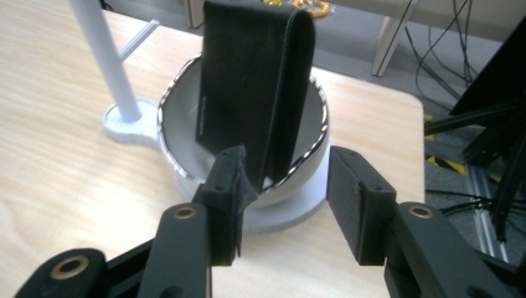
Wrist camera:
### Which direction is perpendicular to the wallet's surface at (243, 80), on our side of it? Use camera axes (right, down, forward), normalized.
x=-0.68, y=0.19, z=-0.71

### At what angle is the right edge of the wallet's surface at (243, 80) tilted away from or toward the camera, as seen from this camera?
47° toward.

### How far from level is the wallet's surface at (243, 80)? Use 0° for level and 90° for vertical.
68°.

